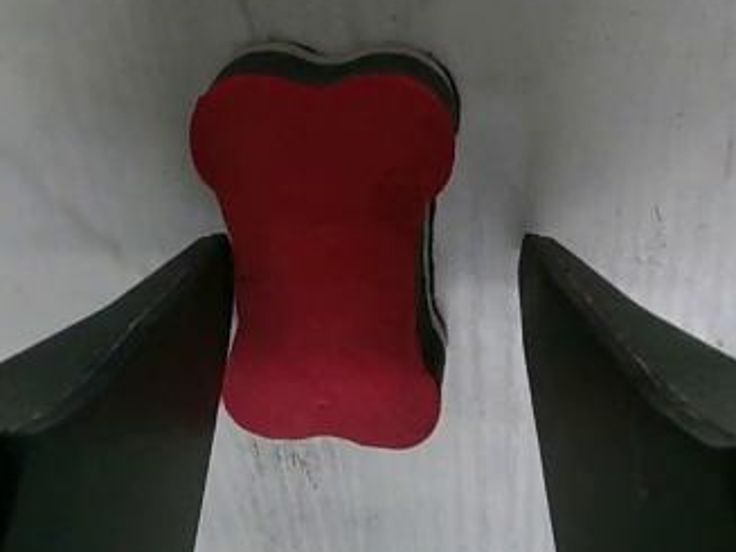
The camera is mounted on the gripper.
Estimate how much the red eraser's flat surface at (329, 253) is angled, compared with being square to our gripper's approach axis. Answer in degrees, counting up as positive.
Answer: 24
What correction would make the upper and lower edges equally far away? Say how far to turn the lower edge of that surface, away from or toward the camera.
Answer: Turn it toward the camera by 33°.
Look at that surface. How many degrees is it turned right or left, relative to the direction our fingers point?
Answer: Left by 7°.
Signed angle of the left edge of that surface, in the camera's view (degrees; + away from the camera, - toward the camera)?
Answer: 11
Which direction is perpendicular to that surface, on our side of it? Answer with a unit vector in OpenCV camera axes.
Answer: [-0.12, 0.55, -0.82]
